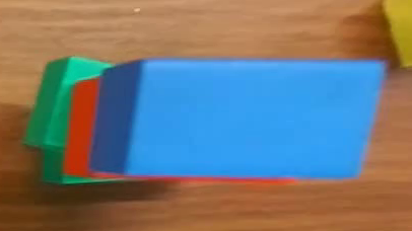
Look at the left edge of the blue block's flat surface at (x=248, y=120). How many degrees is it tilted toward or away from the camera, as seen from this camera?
28° toward
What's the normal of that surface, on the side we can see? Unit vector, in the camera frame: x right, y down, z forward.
(0.43, 0.02, -0.91)
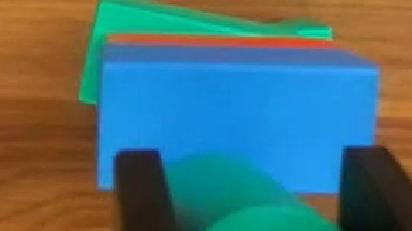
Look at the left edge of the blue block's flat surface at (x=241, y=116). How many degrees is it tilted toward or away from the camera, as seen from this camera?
8° toward
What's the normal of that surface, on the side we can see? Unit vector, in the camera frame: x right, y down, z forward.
(0.11, 0.18, -0.98)
